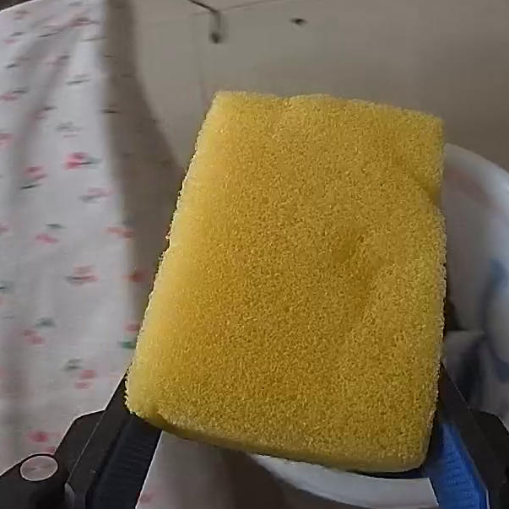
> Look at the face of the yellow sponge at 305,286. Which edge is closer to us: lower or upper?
the lower edge
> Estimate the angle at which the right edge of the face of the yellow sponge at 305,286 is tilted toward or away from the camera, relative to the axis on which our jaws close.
toward the camera by 1°
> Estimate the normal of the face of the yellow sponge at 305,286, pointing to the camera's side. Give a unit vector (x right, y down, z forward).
(-0.07, -0.47, -0.88)
